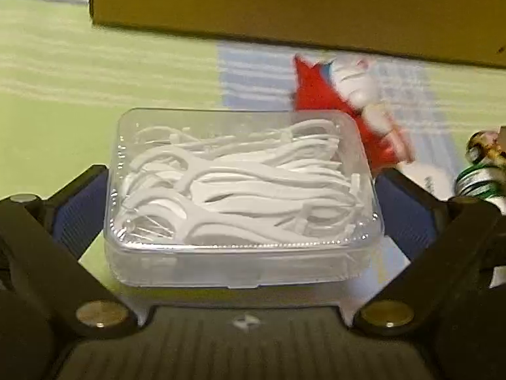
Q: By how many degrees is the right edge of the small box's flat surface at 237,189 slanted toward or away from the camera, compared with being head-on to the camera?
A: 6 deg away from the camera.
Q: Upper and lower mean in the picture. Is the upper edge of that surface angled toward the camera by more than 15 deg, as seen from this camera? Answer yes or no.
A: No.
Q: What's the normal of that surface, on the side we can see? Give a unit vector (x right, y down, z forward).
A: (0.11, -0.57, -0.81)
